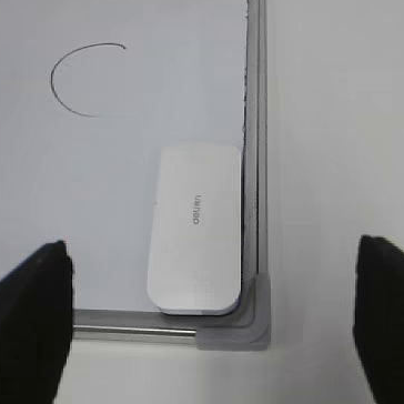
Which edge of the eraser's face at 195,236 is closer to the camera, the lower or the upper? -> the lower edge
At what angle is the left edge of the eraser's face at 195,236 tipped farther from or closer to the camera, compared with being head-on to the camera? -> 6° farther from the camera
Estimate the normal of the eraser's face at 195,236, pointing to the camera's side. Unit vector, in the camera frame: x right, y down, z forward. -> [-0.08, -0.56, -0.83]
